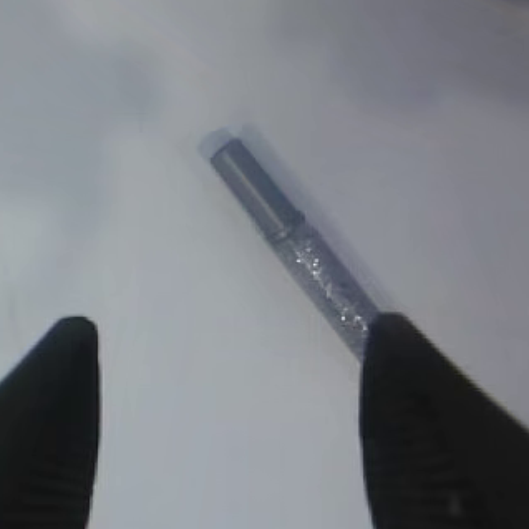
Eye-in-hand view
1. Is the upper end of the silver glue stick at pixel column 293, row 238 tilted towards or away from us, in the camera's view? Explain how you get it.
Ends: upper column 213, row 136; lower column 376, row 345
Axis, lower to upper (right, down, forward): x=-0.60, y=-0.76, z=-0.25
Result: Towards us.
